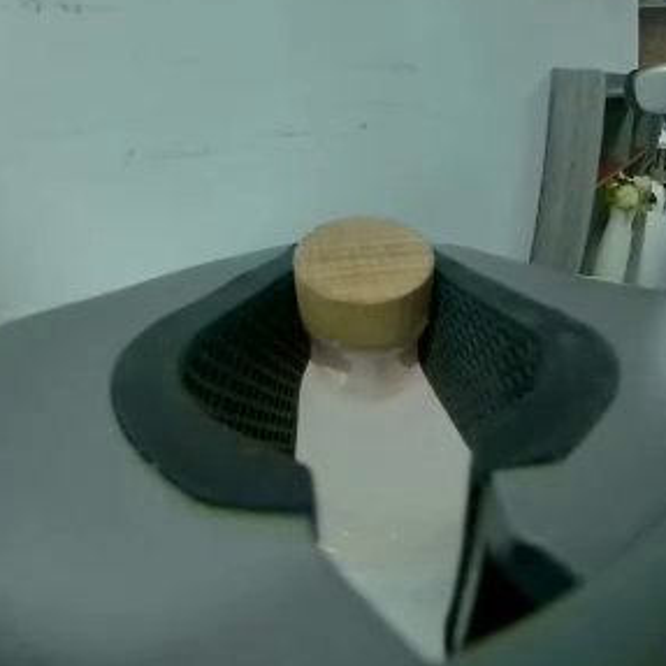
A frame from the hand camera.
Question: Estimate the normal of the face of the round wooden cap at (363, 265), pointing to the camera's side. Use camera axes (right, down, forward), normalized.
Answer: [-0.03, -0.40, -0.91]

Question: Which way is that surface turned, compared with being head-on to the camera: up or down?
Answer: Up

